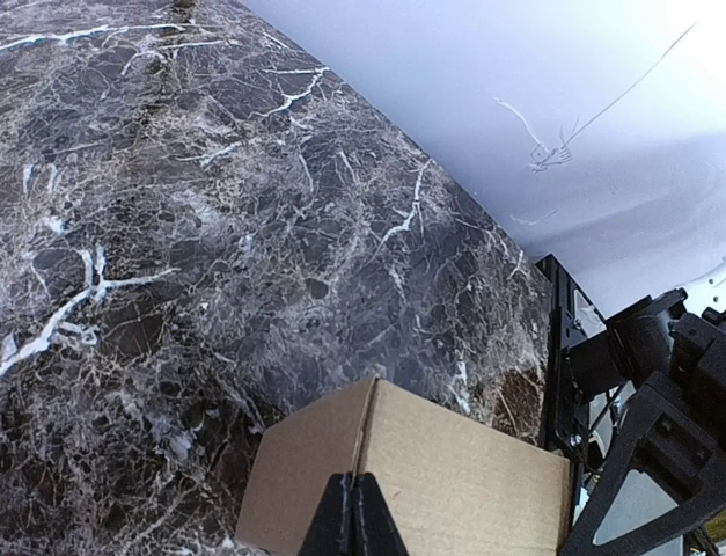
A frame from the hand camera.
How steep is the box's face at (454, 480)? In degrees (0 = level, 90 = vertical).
2°
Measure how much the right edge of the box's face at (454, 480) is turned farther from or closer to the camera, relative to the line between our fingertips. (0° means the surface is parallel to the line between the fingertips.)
Farther by 35°
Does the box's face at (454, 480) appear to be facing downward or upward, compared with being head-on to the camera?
Up
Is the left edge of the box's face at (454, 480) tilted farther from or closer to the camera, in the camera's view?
Closer
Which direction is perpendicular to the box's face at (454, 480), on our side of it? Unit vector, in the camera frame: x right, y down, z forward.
(0.58, -0.49, -0.65)
